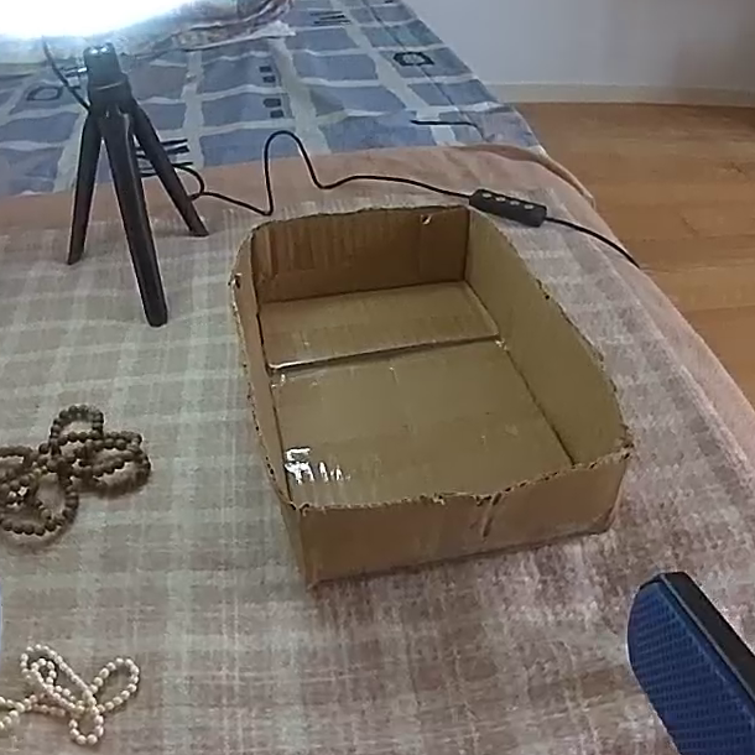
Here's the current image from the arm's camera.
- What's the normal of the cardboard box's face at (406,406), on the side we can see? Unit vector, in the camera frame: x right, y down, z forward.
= (-0.02, -0.78, -0.63)
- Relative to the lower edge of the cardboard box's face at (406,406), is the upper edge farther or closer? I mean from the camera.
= Farther.
